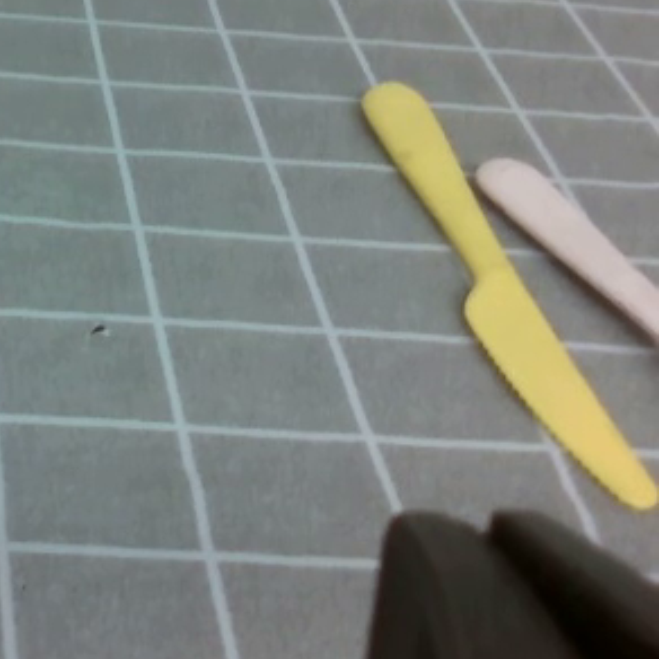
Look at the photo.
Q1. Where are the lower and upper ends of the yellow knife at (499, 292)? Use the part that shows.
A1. (624, 519) and (384, 81)

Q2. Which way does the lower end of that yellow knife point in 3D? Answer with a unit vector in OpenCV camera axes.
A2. (0.32, 0.78, -0.54)

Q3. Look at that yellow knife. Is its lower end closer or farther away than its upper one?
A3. closer

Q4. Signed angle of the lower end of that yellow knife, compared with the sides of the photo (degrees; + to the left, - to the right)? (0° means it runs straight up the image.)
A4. -29

